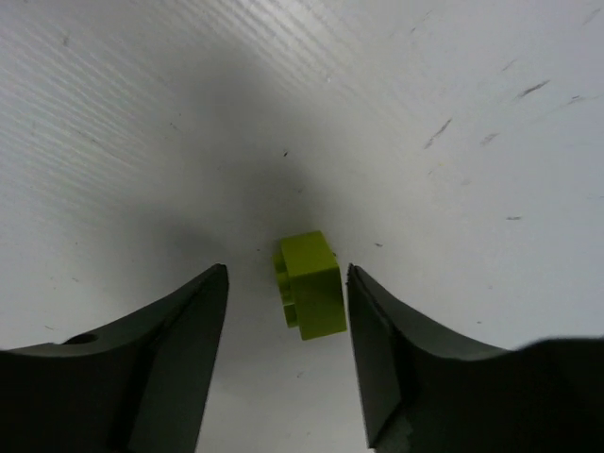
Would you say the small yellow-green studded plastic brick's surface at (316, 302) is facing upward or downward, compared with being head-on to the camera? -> down
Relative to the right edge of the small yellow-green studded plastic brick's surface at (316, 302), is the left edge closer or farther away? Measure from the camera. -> closer
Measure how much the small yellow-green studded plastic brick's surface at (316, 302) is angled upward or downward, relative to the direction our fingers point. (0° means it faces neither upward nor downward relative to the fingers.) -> 27 degrees up
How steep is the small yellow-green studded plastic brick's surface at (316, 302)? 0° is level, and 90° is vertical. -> 2 degrees
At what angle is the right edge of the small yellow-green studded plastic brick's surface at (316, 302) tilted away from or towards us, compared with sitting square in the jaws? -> 12 degrees away
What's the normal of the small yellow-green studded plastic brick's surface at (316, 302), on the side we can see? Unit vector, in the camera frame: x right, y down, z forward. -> (0.20, 0.39, -0.90)
